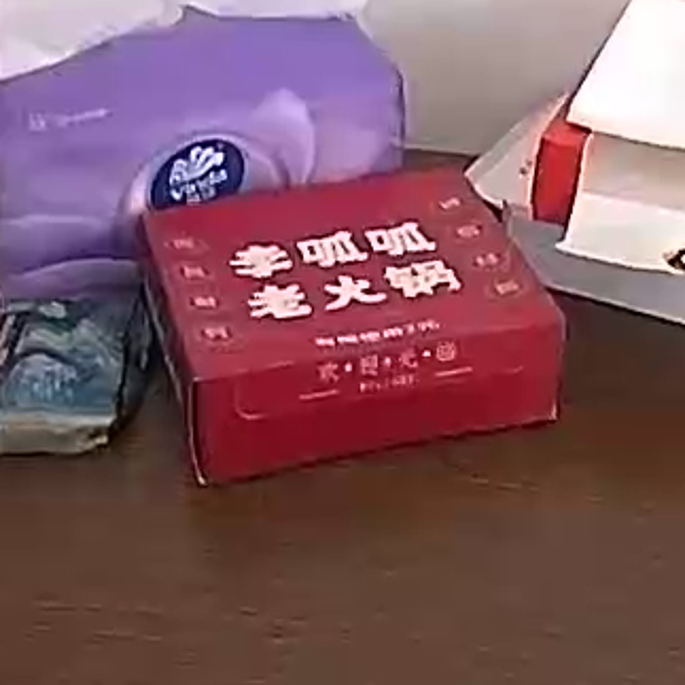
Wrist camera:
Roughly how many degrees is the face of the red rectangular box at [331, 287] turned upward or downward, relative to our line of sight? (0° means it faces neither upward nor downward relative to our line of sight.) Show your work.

Normal (right, down, forward): x=0.01, y=-0.85, z=-0.53
Result: up by 60 degrees

